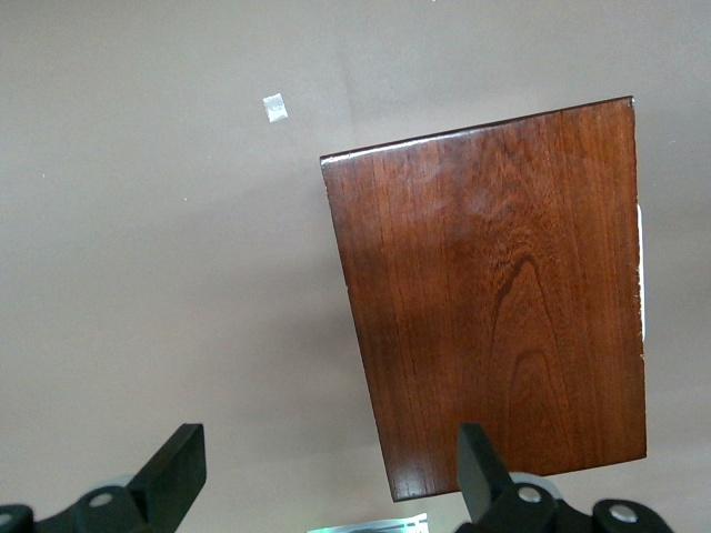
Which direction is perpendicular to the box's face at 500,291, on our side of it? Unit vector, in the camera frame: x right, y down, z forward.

x=0.00, y=0.23, z=-0.97

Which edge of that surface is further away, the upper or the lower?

The lower edge.

